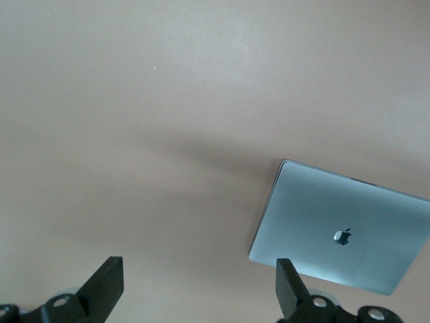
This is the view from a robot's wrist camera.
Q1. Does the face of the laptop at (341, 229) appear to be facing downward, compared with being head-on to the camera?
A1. yes

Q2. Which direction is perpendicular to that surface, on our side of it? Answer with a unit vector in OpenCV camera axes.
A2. (-0.05, 0.25, -0.97)

